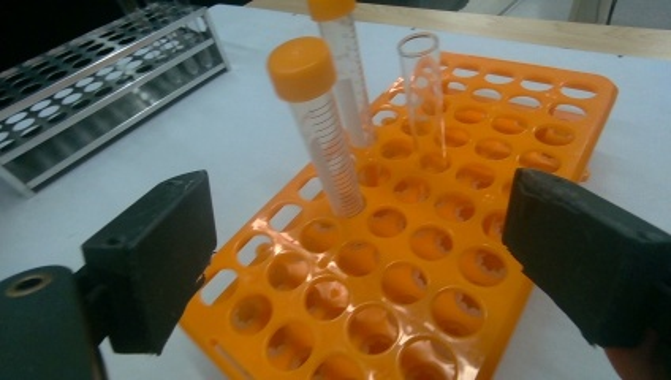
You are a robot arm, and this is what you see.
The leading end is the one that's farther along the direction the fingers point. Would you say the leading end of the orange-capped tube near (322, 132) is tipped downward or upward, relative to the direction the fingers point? Downward
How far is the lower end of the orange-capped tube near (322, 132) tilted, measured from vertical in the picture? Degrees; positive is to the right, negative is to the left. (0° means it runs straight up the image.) 20
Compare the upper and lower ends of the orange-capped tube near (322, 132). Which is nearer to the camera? The upper end
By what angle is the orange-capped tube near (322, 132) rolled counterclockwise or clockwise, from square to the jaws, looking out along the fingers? Counterclockwise by 16°
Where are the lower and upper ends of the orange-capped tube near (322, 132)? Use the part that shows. (352, 216) and (289, 41)
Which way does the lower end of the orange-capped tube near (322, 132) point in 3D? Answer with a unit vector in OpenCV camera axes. [0.22, 0.57, 0.79]
